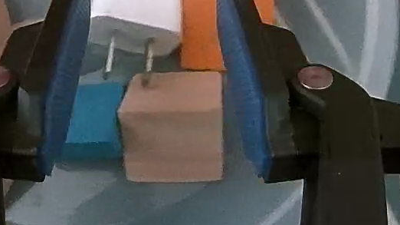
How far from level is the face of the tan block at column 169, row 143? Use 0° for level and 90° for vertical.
42°
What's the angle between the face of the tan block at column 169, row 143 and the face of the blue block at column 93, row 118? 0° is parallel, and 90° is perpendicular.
46°
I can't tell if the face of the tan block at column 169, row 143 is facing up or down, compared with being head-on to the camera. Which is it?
Down
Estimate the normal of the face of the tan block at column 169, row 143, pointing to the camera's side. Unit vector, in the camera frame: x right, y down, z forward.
[-0.02, 0.44, -0.90]
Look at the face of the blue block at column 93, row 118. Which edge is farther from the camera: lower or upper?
The upper edge
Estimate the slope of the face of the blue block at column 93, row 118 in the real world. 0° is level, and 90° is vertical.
4°
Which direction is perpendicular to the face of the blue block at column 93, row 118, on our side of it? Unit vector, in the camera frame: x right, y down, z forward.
[-0.06, -0.34, -0.94]
